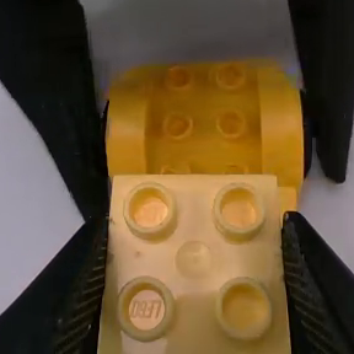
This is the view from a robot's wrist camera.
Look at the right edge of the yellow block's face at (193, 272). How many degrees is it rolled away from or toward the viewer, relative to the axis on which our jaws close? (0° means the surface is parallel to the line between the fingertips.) 1 degree toward
